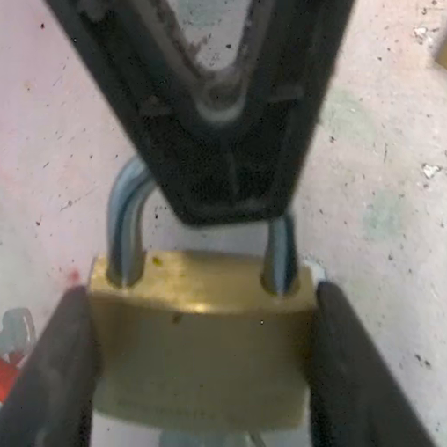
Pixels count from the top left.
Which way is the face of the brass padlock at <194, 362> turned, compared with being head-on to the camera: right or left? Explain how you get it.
Normal (right, down, forward): [-0.07, 0.49, -0.87]
Result: Left.
